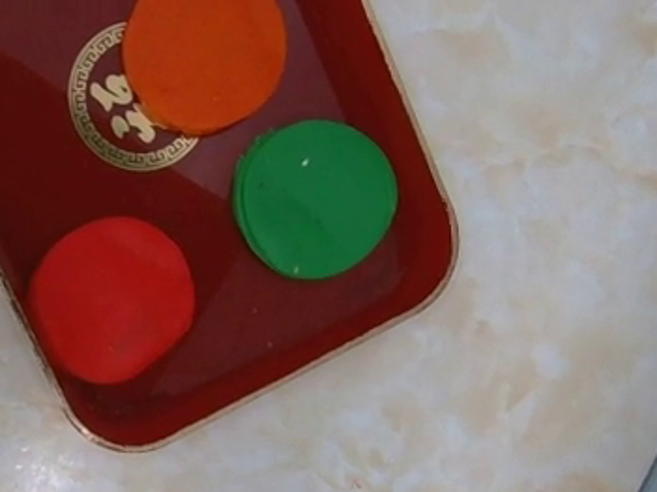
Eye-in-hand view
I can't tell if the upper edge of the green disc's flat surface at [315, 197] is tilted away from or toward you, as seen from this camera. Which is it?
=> Away from me.
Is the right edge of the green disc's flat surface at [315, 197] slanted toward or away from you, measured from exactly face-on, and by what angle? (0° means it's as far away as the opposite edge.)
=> Away from me by 25 degrees.
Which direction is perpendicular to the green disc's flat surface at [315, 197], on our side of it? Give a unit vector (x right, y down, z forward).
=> [0.44, -0.14, -0.89]
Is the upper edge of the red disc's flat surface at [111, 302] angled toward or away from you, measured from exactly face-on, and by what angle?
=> Away from me by 6 degrees.
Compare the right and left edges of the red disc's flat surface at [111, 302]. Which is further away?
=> The right edge.
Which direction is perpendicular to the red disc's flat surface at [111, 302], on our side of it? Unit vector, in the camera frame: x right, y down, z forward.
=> [0.46, -0.15, -0.87]
